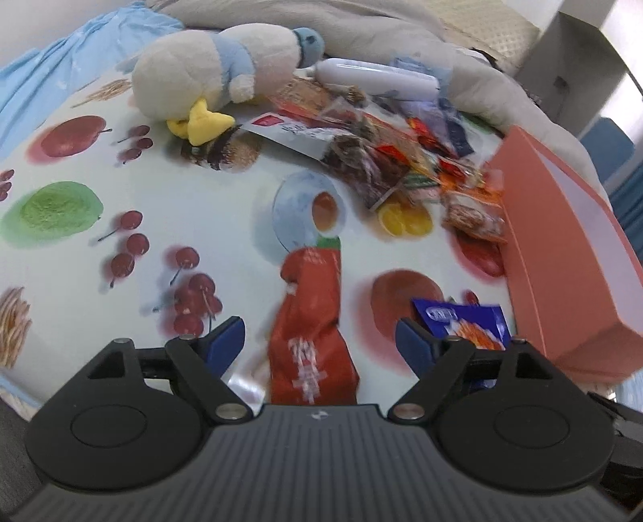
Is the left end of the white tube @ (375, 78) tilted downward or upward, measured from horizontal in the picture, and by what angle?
upward by 12°
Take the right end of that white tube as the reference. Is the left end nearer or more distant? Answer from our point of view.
nearer
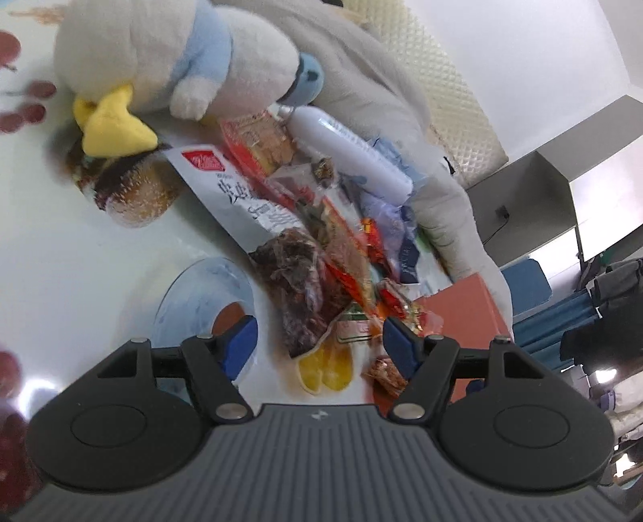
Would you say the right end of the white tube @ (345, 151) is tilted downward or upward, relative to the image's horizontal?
downward
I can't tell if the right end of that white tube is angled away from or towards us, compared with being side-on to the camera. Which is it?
away from us
